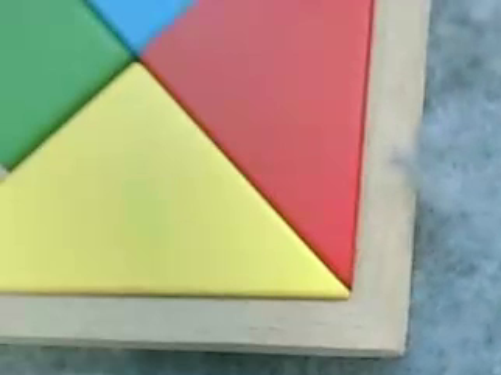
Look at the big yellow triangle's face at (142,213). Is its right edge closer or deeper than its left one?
closer

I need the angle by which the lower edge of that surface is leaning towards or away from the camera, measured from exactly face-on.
towards the camera by 22°

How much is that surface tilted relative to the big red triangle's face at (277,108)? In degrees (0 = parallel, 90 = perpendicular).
1°

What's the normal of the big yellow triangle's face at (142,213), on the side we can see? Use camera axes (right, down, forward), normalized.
(-0.40, -0.36, -0.84)

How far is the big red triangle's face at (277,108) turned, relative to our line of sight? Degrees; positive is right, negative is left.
-23

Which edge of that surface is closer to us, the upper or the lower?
the lower edge

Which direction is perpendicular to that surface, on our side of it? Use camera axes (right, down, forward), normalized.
(-0.38, -0.37, -0.85)

